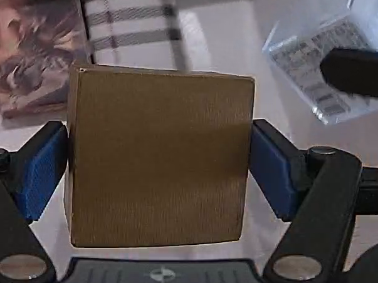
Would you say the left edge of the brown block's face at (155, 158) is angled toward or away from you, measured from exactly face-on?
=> Toward.
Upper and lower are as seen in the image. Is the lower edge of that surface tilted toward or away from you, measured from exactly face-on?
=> Away.
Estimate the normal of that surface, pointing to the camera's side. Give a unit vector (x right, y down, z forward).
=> [0.22, 0.23, -0.95]
